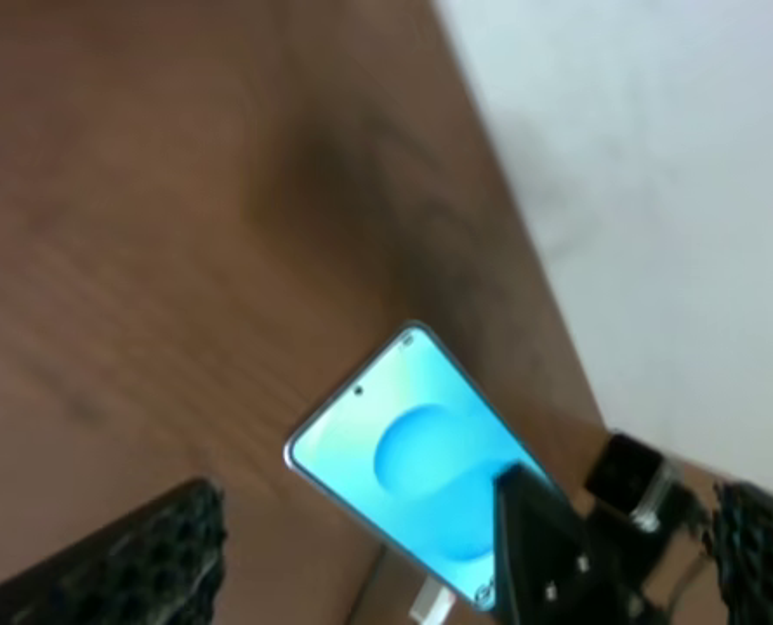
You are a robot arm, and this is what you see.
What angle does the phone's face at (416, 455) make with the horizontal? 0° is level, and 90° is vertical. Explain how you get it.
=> Normal (right, down, forward): (0.39, 0.25, -0.88)
Up: (0.72, 0.30, -0.63)
Result: 24 degrees
